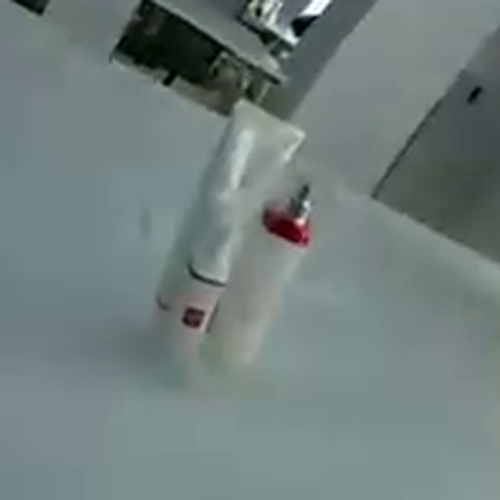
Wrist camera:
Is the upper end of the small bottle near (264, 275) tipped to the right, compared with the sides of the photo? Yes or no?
yes
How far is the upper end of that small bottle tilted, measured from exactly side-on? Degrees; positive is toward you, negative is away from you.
21
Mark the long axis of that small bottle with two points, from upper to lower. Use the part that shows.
(311, 187) and (223, 366)
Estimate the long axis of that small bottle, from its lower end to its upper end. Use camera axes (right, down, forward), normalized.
(0.45, -0.83, -0.32)
